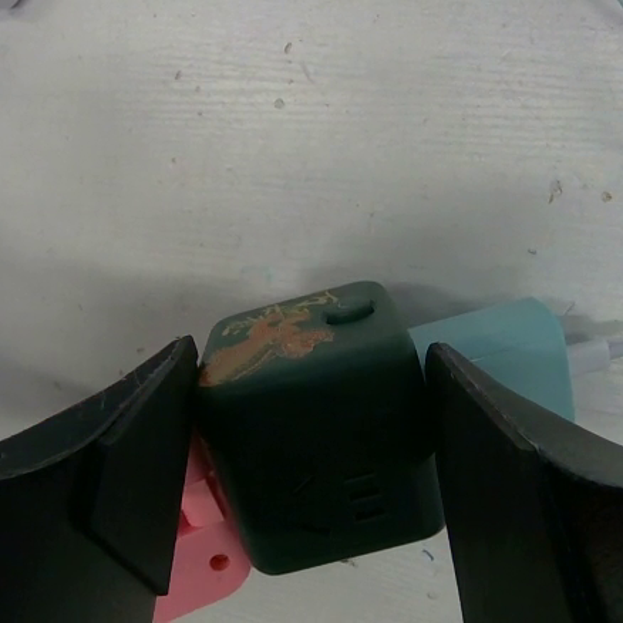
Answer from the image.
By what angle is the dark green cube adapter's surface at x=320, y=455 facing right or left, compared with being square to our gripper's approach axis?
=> right by 4°
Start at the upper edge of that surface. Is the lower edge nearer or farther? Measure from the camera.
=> farther
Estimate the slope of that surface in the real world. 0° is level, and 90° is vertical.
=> 21°
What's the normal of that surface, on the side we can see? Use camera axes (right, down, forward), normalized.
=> x=0.04, y=0.29, z=-0.96
